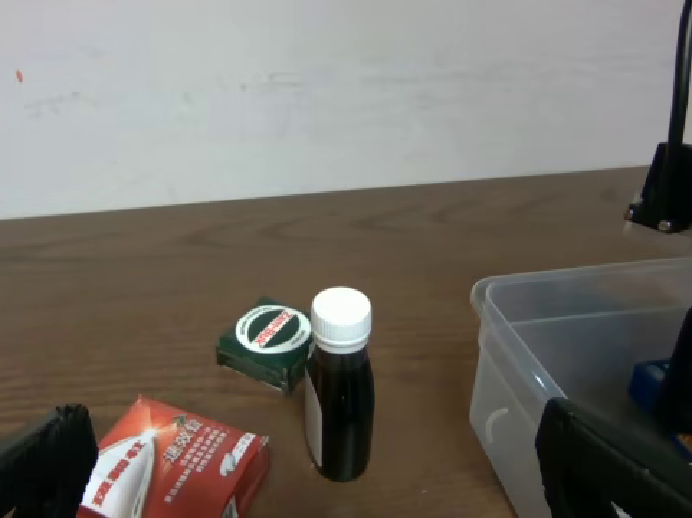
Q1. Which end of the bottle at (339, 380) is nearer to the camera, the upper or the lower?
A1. Upper.

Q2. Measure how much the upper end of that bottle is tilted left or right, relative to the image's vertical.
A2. 0 degrees.

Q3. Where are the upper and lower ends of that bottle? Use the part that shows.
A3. (339, 288) and (338, 481)

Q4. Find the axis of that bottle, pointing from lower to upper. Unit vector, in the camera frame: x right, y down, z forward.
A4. [0.01, -0.92, -0.40]

